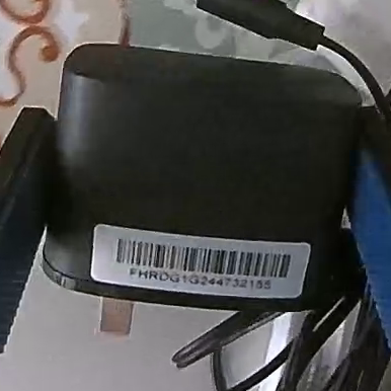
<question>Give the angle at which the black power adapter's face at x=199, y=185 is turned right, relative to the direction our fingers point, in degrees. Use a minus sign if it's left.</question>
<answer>-5</answer>
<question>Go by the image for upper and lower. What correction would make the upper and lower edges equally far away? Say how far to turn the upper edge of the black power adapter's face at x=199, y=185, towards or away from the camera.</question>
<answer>Turn it 3° away from the camera</answer>
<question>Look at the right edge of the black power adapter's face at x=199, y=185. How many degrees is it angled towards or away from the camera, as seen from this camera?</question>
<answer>3° towards the camera</answer>
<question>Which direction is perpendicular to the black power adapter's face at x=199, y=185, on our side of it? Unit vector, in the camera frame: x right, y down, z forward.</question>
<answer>[-0.06, 0.07, -1.00]</answer>
